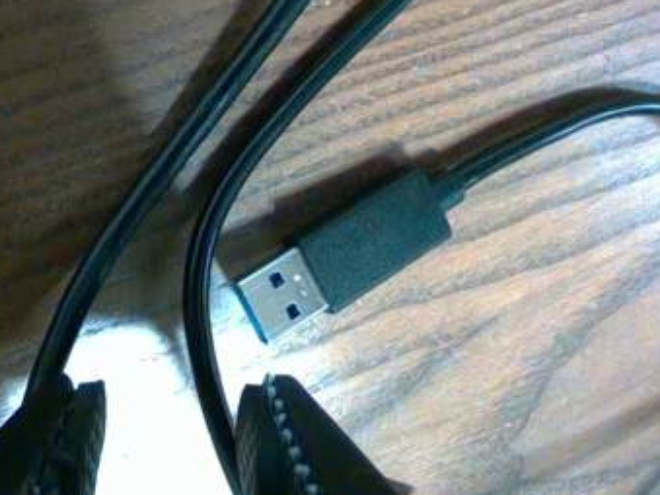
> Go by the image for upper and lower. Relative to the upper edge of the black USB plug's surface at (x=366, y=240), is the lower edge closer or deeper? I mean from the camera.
Deeper.
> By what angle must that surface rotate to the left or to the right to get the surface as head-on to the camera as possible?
Turn it 30° to the left.
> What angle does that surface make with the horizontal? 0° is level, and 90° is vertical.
13°.
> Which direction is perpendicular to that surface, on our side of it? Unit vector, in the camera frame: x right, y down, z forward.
[0.44, 0.14, -0.88]
